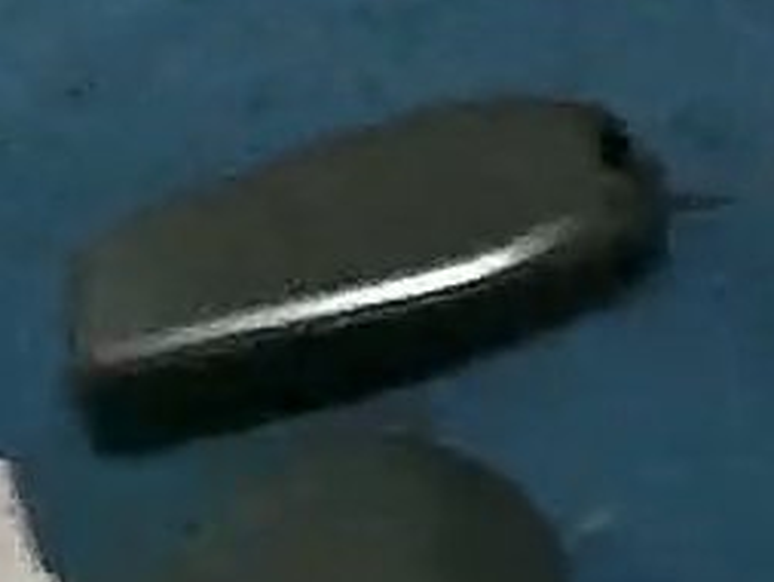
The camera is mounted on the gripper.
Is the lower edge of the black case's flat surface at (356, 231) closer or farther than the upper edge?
Closer.

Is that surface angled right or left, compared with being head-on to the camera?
Left.

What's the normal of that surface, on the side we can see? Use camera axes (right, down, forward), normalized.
x=-0.19, y=-0.72, z=-0.67

